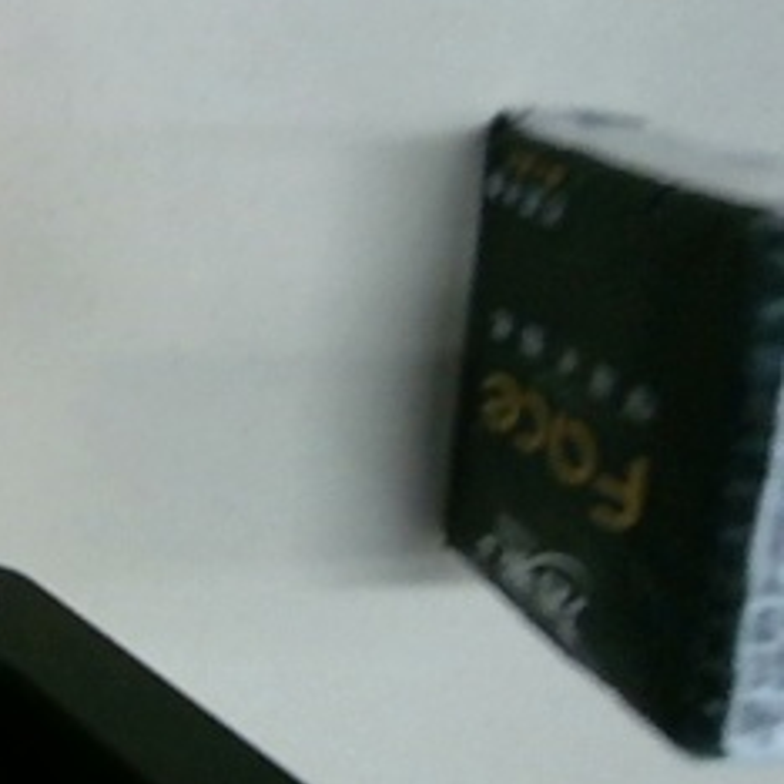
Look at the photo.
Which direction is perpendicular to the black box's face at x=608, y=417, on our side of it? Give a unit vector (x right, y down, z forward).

[-0.84, 0.03, -0.54]

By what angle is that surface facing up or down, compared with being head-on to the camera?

Down by 4 degrees.

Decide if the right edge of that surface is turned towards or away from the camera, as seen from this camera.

Towards.

